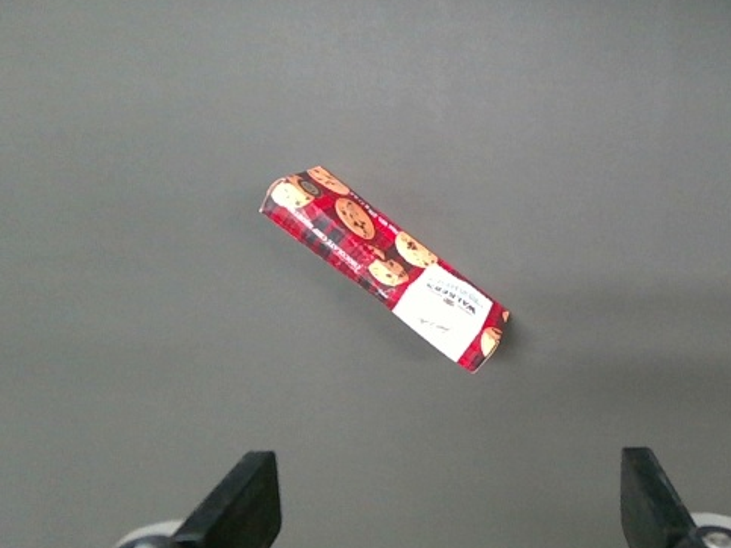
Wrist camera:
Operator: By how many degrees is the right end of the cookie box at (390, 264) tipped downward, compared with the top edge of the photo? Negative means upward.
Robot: 39
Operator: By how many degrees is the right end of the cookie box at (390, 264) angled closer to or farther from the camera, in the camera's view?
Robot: 3° closer to the camera
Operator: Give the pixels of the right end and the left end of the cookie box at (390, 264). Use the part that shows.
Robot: (495, 348) and (279, 175)
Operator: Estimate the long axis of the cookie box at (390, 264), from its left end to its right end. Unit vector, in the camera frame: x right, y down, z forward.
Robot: [0.77, 0.63, -0.07]
